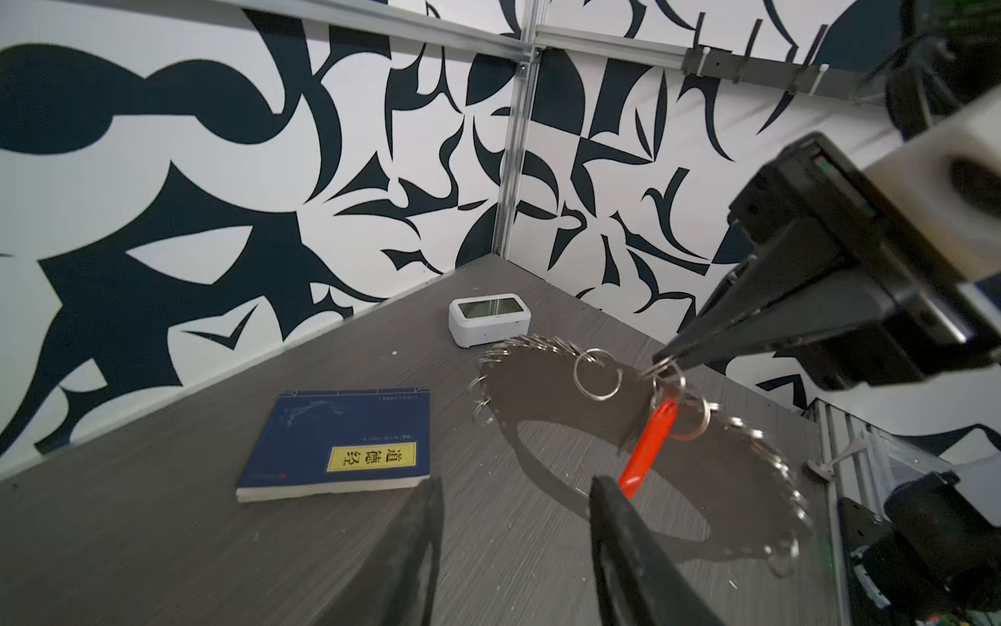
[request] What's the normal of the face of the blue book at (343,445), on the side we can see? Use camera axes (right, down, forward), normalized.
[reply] (0.17, -0.84, -0.51)
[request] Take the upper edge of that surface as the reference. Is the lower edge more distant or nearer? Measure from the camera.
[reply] nearer
